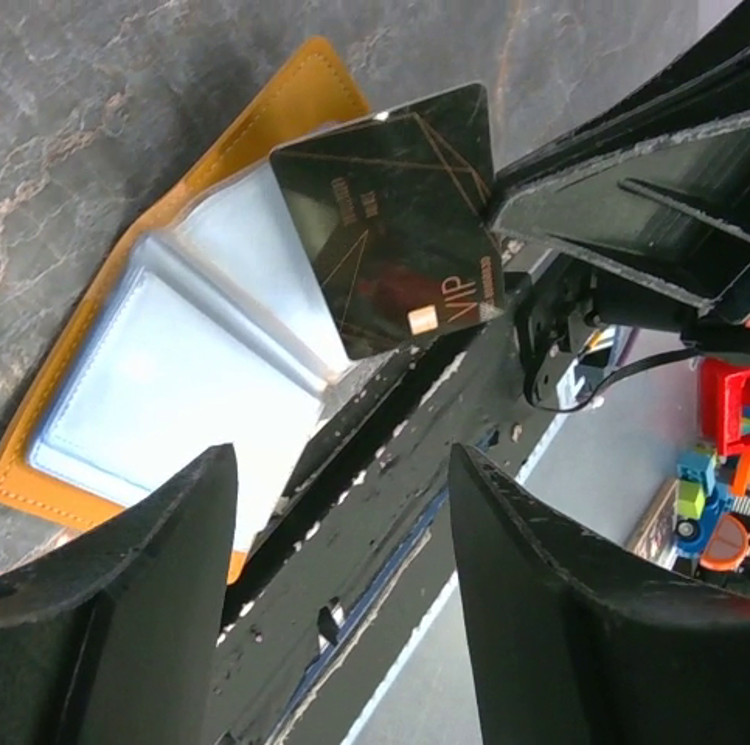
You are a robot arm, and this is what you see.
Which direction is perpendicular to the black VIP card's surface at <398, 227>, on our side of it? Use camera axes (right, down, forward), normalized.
[0.19, 0.69, -0.69]

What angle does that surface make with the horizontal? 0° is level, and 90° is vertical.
47 degrees.

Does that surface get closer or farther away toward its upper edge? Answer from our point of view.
Closer.

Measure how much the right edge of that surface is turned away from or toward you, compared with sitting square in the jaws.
Away by 9 degrees.

